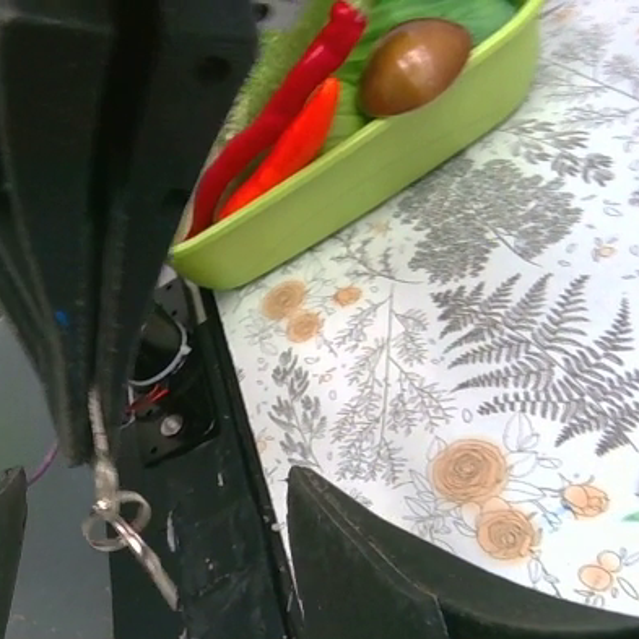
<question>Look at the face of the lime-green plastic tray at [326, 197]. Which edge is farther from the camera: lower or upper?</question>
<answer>The lower edge</answer>
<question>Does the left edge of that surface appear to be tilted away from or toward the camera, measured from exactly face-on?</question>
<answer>Toward the camera</answer>
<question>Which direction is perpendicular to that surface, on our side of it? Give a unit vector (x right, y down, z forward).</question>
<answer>(0.40, 0.77, -0.49)</answer>
